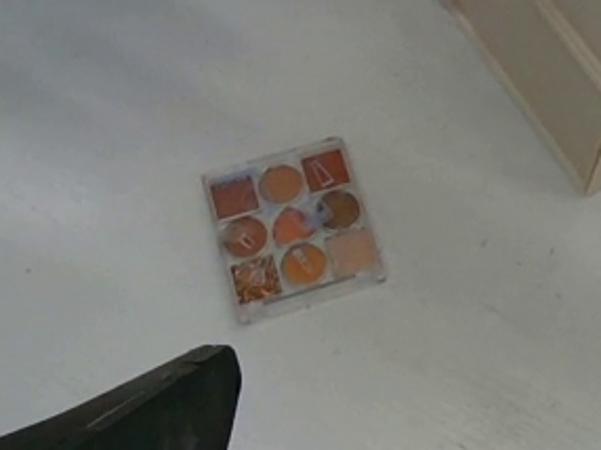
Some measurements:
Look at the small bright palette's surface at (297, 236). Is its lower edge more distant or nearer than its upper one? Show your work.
Normal (right, down, forward): x=-0.20, y=-0.40, z=-0.89
Result: nearer
